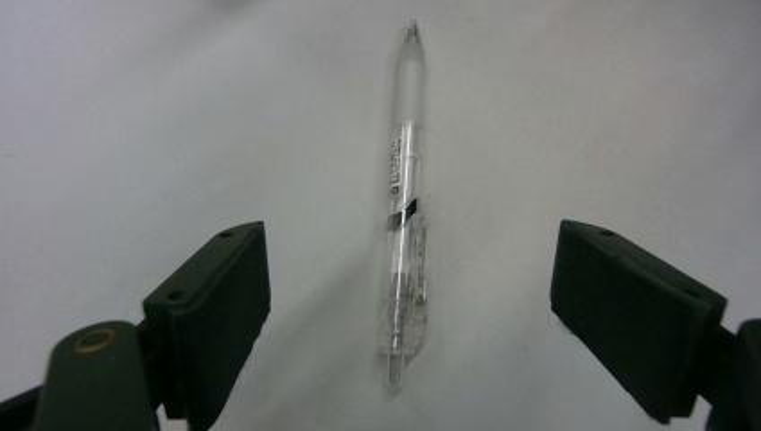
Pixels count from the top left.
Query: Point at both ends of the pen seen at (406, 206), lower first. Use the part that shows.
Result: (401, 387) and (411, 20)
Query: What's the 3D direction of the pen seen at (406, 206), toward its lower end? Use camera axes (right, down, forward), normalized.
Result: (-0.05, 0.94, -0.33)
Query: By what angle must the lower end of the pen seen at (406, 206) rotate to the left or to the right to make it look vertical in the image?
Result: Turn it 2° to the right.
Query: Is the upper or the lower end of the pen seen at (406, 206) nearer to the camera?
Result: The lower end.
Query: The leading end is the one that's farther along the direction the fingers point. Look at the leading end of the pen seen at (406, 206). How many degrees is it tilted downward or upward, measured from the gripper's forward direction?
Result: 53° upward.
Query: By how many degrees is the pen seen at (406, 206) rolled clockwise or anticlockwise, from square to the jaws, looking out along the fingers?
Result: 3° clockwise.
